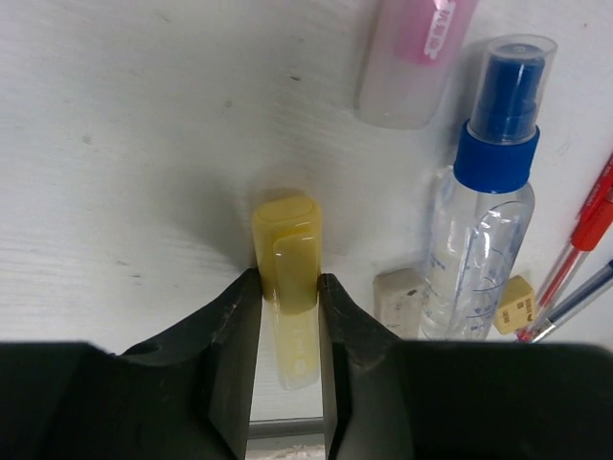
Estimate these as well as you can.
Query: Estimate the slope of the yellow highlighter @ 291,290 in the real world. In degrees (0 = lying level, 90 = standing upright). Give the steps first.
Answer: Ends: upper 283,197; lower 299,388
Axis, lower to upper (right, down, forward): x=-0.04, y=-0.81, z=-0.59
Up: x=0.24, y=0.64, z=-0.73
Result: 6°
